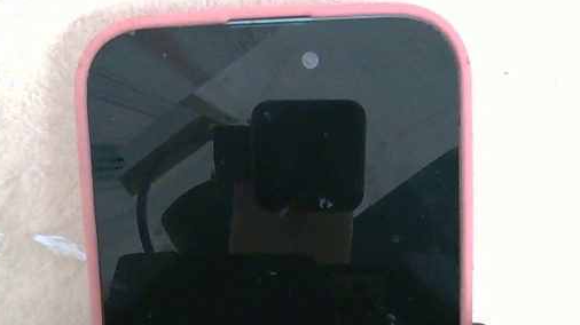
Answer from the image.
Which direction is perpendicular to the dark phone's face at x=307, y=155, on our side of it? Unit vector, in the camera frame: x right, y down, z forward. [0.00, 0.01, -1.00]
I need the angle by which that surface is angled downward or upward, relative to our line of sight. Up by 1 deg.
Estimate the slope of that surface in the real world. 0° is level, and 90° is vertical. 3 deg.
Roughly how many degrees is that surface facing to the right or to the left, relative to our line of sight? Right by 2 deg.
